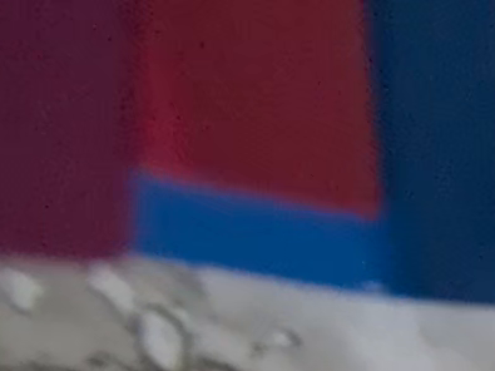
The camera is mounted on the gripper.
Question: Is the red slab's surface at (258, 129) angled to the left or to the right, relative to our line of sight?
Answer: Right

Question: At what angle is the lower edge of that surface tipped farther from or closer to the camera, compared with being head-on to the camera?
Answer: 0 degrees

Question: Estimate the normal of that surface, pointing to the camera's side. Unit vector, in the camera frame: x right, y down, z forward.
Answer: (0.61, 0.02, -0.79)

